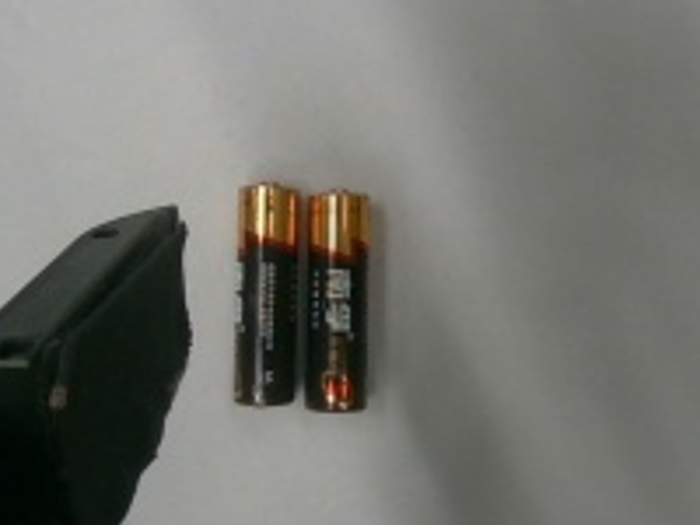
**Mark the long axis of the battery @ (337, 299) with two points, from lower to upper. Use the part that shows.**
(333, 411) and (342, 190)

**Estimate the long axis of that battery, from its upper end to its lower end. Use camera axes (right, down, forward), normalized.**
[-0.04, 1.00, -0.04]

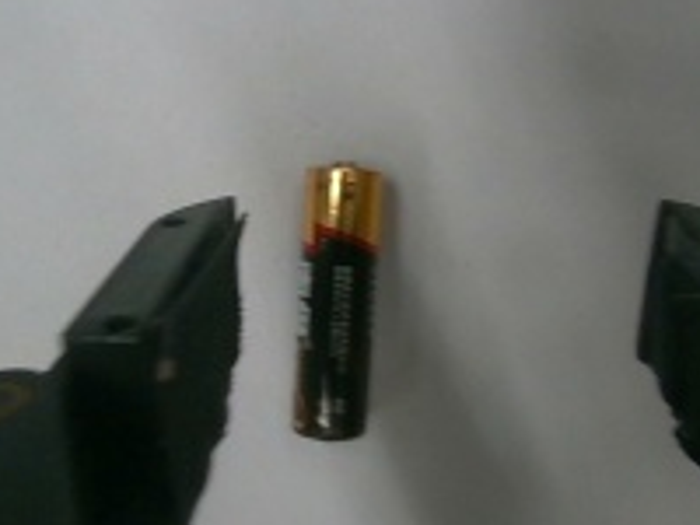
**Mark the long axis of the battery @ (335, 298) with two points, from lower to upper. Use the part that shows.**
(326, 439) and (344, 162)

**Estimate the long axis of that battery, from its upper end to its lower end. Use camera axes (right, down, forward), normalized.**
[-0.06, 1.00, 0.06]

